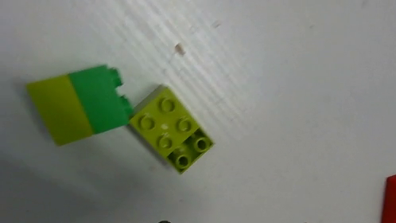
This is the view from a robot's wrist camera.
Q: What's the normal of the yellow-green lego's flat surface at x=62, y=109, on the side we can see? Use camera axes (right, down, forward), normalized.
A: (0.25, 0.14, -0.96)
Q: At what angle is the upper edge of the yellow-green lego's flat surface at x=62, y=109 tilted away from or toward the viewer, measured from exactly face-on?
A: Toward by 9 degrees.
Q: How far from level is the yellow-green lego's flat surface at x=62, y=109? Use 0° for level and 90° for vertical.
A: 3 degrees.
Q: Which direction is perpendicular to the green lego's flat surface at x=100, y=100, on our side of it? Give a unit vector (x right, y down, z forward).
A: (0.32, 0.09, -0.94)
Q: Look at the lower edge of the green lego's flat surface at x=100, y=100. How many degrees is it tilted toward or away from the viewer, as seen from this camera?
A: Away by 4 degrees.
